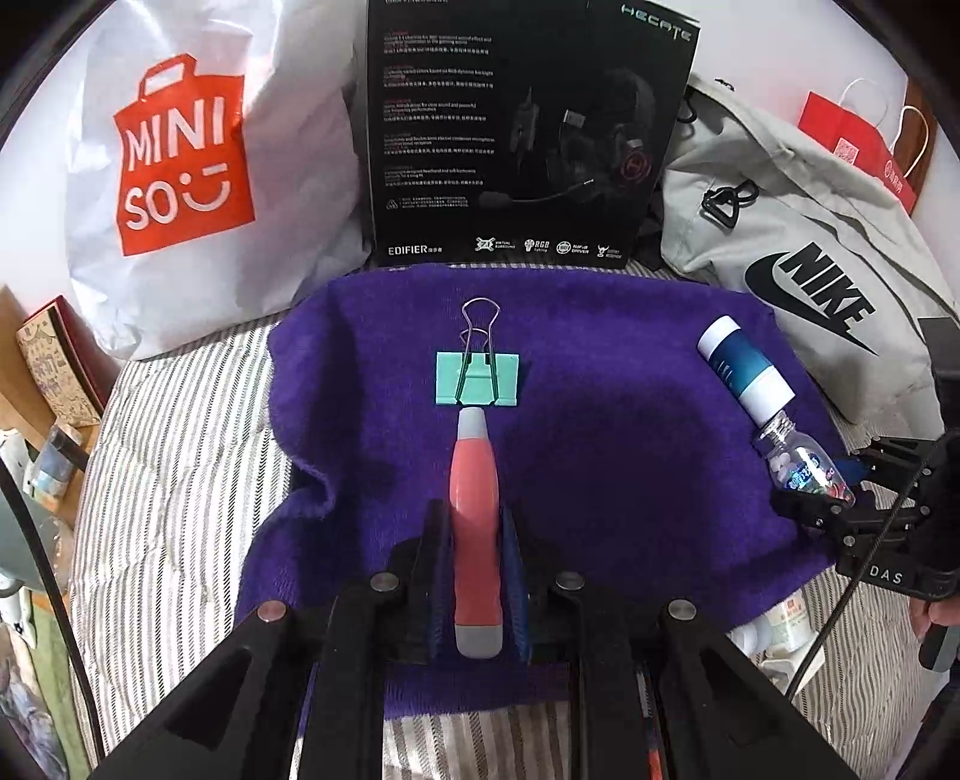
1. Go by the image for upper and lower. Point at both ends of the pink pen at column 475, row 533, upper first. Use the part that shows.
column 472, row 407 and column 478, row 658
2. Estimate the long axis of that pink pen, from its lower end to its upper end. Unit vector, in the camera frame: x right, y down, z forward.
x=-0.03, y=-0.85, z=0.52
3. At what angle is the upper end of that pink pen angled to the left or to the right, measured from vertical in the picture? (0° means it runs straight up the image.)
1 degree left.
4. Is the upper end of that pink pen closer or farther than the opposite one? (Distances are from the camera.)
Farther.
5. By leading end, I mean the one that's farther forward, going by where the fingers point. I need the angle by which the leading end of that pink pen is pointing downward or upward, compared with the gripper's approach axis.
47 degrees up.
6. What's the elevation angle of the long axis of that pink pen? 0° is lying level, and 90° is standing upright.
5 degrees.
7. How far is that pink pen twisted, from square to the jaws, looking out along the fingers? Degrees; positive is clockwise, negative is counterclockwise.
-2
